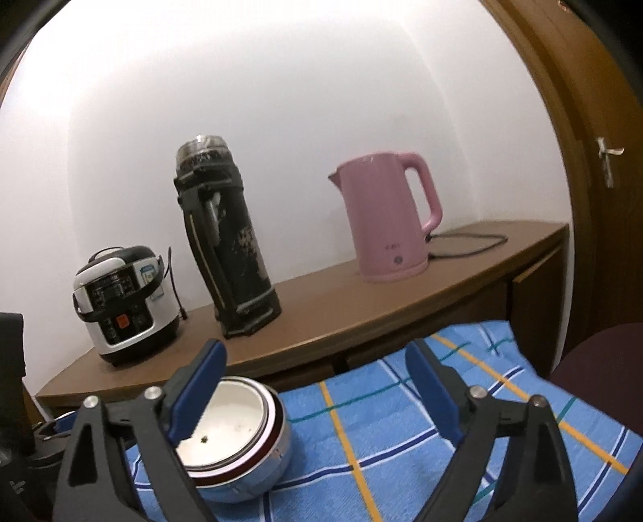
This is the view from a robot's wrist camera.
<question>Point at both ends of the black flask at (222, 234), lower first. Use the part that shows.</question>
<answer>(256, 332) and (198, 135)</answer>
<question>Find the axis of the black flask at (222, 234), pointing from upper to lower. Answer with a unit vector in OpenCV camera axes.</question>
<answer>x=0.27, y=0.95, z=0.15</answer>
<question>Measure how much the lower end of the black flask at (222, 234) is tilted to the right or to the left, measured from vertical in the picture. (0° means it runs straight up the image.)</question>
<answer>right by 16 degrees</answer>
